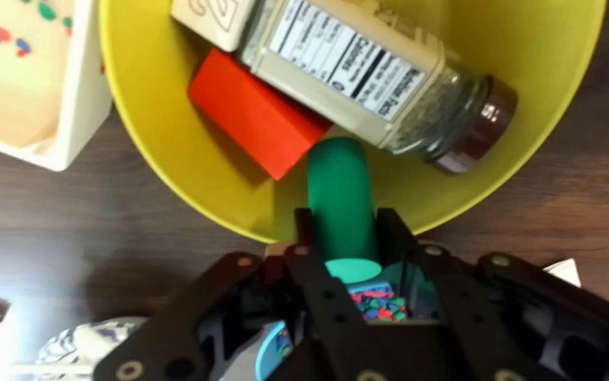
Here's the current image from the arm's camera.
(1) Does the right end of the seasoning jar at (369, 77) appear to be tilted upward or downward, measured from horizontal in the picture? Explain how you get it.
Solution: Ends: right (498, 139); left (249, 18)
Result: Downward.
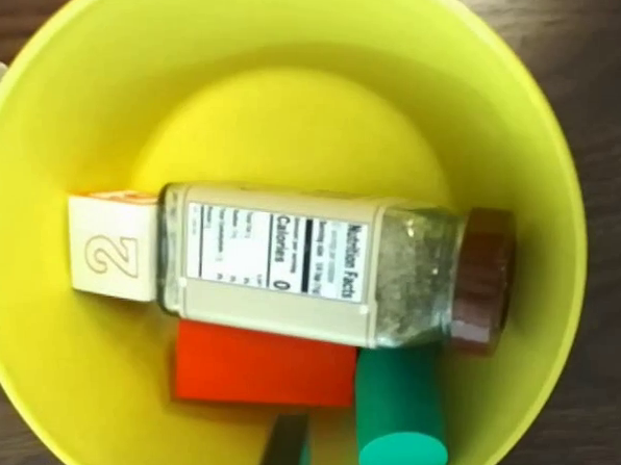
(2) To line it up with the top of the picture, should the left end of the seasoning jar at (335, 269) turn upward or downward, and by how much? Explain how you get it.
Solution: Ends: left (155, 249); right (509, 288)
Result: Turn it 6 degrees downward.
